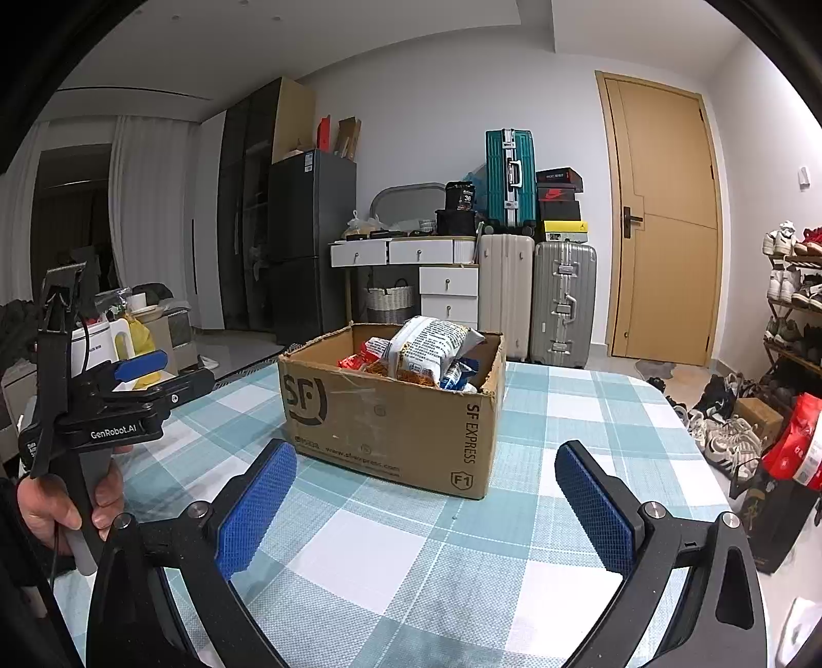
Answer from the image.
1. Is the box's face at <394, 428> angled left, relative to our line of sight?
Yes
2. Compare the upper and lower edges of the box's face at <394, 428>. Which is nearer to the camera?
Upper
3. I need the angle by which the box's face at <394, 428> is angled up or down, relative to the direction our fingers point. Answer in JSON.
{"direction": "down", "degrees": 4}
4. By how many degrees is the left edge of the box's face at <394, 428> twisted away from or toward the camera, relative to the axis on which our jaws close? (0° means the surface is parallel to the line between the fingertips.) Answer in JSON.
{"direction": "away", "degrees": 20}
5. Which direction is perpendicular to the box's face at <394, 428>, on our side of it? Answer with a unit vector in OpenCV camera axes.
[-0.38, 0.24, -0.89]
